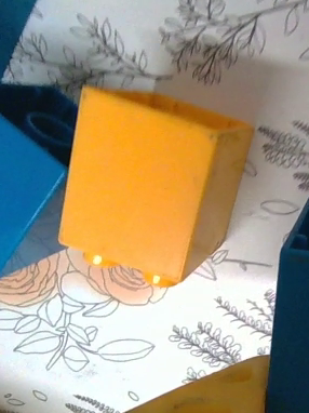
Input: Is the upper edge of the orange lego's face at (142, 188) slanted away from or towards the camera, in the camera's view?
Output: Towards
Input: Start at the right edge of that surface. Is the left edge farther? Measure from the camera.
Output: Yes
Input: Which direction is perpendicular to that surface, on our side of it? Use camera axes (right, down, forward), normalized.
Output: x=-0.42, y=0.24, z=-0.88
